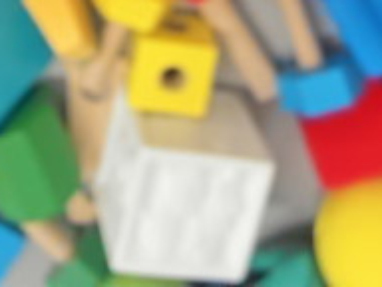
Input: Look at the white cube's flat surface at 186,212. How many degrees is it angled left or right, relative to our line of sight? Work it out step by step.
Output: Normal (right, down, forward): [0.22, 0.57, -0.79]
Result: 16 deg right.
